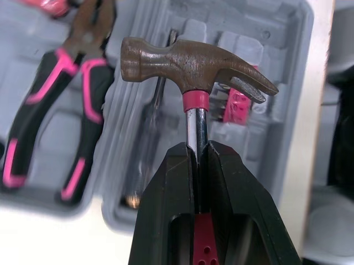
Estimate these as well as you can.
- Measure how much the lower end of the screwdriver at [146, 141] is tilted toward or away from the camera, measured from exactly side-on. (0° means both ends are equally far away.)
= 3 deg toward the camera
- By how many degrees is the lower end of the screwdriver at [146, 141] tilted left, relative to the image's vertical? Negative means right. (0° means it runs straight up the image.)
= 12
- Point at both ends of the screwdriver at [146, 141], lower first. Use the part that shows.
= [132, 208] and [160, 77]
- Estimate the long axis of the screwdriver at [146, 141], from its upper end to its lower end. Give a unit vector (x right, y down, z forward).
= x=-0.20, y=0.97, z=-0.11
